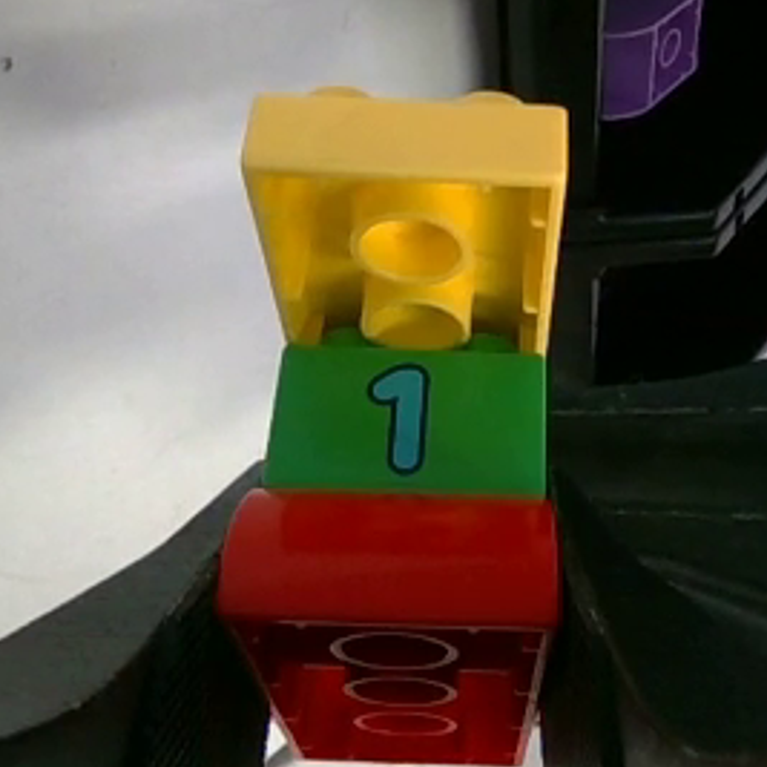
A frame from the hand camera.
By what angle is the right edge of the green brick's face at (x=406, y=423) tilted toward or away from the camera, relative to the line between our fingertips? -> away by 1 degree
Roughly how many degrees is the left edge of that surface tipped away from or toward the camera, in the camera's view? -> away by 1 degree
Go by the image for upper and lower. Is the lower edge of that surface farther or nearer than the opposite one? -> nearer
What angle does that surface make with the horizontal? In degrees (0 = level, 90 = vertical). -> 81 degrees
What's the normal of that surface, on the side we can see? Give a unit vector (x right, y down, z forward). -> (-0.03, -0.56, -0.83)
